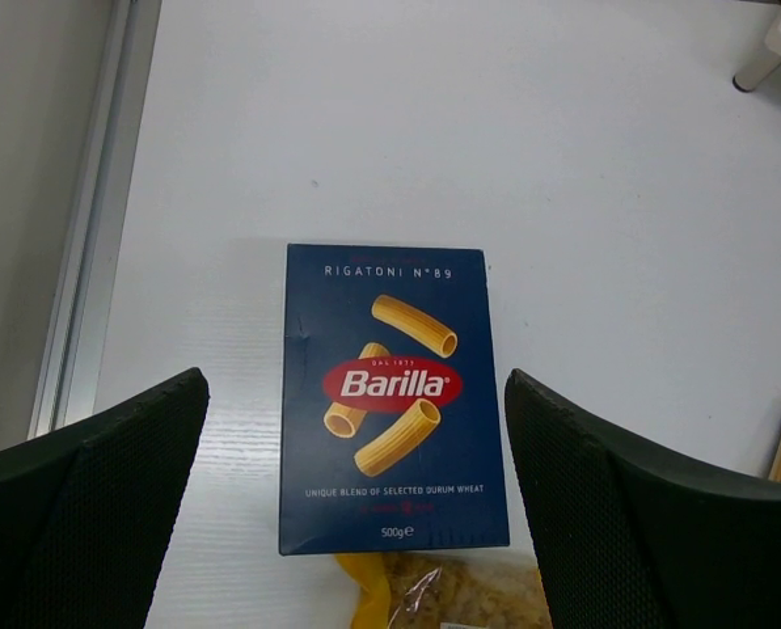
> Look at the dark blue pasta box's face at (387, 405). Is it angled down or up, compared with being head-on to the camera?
Up.
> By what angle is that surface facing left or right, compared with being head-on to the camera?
9 degrees right.
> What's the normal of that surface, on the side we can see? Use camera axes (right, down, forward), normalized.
[0.16, -0.31, -0.94]
